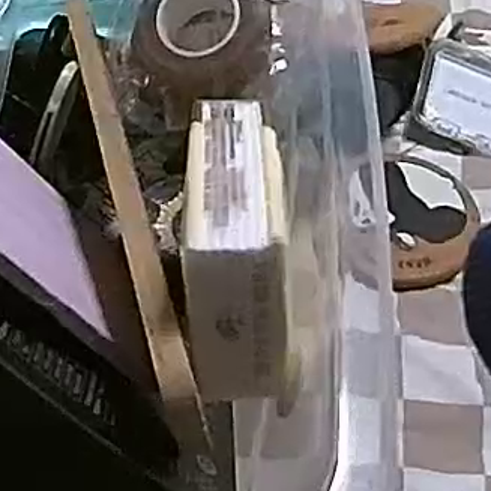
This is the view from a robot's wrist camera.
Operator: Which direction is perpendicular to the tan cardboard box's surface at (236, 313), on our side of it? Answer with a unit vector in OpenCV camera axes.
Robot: [0.04, 0.55, -0.83]
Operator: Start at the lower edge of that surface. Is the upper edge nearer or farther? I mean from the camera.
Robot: nearer
